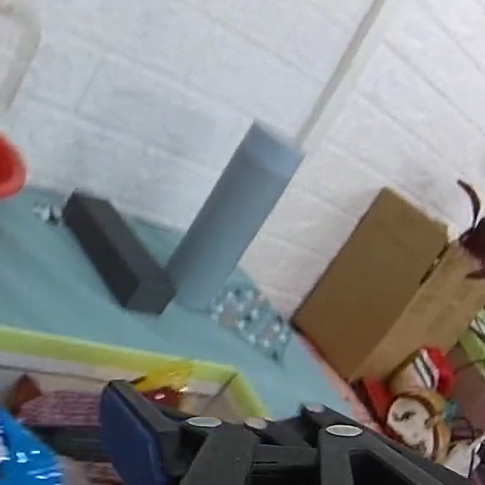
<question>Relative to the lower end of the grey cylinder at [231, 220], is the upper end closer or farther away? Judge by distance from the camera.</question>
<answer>Closer</answer>
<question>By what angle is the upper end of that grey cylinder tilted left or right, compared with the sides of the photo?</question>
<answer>31 degrees right</answer>
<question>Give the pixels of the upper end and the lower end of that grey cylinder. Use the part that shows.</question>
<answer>[280, 136] and [178, 302]</answer>
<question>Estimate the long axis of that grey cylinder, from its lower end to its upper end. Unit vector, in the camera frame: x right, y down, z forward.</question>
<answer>x=0.53, y=-0.81, z=-0.27</answer>
